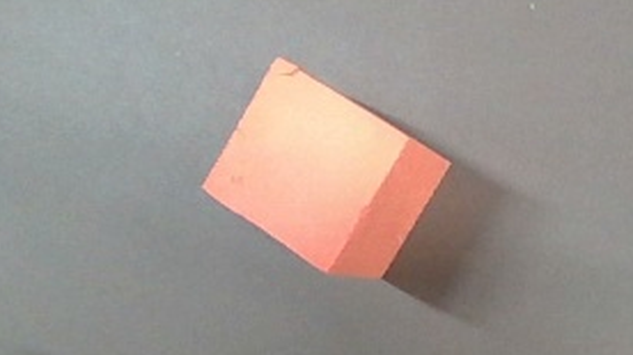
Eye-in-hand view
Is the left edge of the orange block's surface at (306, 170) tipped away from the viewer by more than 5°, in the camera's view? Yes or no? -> Yes
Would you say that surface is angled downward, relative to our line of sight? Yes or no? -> No
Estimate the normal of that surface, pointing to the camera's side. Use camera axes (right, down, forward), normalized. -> (-0.43, -0.14, -0.89)
